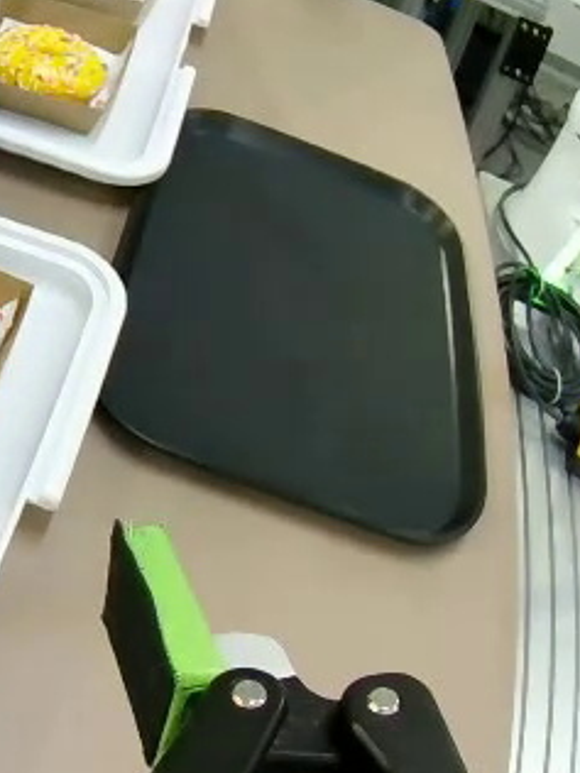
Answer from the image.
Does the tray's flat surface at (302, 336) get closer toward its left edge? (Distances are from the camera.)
Yes

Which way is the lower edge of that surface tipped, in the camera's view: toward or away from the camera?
Toward the camera

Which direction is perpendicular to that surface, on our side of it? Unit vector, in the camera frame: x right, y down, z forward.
(0.40, -0.61, -0.68)

